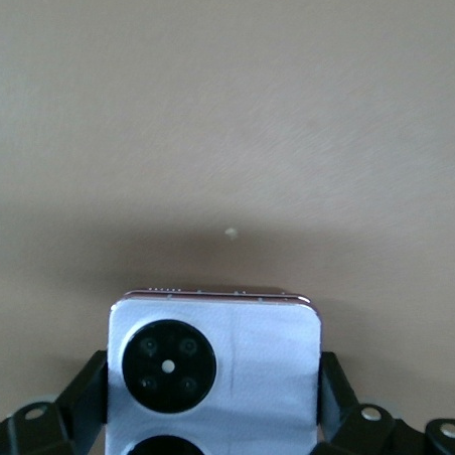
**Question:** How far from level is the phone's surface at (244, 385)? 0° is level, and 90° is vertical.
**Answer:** 5°.

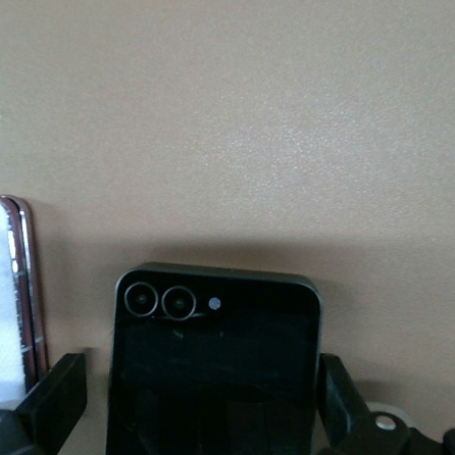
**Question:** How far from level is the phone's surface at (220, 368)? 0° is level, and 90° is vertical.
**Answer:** 1°.

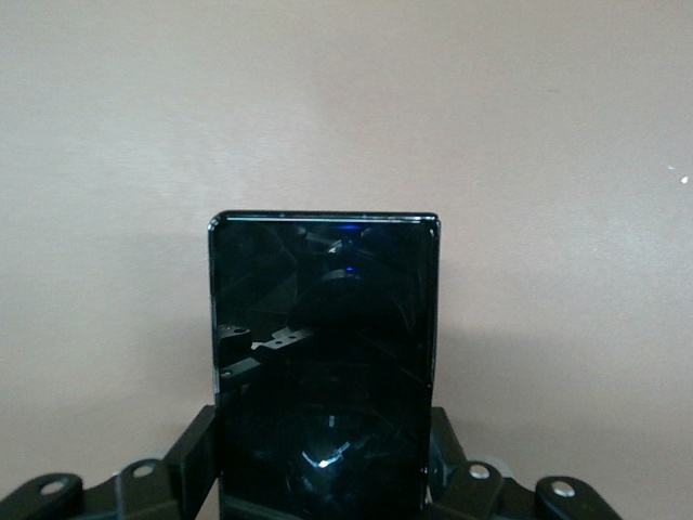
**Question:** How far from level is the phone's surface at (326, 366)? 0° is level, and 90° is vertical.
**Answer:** 11°.

